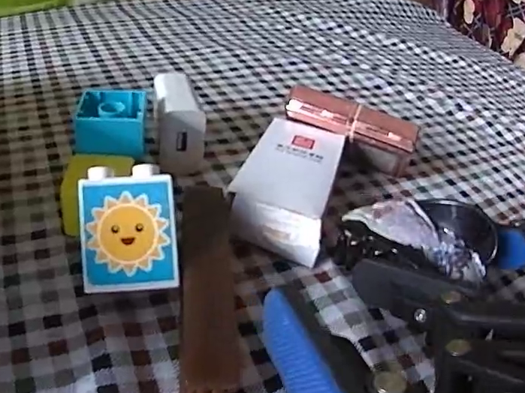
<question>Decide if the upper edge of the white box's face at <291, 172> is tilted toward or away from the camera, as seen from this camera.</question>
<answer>Away from the camera.</answer>
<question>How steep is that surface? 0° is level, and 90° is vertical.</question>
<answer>1°.</answer>
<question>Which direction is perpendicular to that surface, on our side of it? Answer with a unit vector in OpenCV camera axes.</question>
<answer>[0.18, -0.78, -0.59]</answer>
